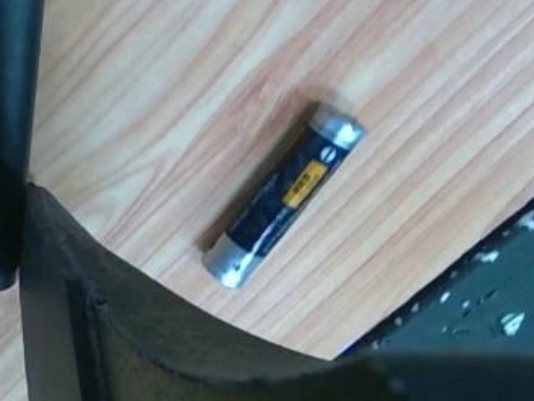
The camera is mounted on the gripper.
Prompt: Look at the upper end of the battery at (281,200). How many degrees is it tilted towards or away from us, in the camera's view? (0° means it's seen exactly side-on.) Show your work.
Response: Ends: upper (348,115); lower (217,280)
Axis, lower to upper (right, down, forward): x=0.57, y=-0.78, z=-0.27
Result: 15 deg towards us.

